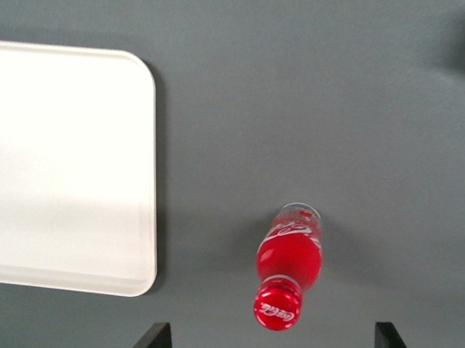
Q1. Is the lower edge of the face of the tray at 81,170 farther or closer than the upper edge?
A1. Farther.

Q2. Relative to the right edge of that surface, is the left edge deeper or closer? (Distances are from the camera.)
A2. Deeper.

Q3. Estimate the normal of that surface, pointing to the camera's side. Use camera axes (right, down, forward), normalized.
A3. [-0.23, 0.12, -0.97]

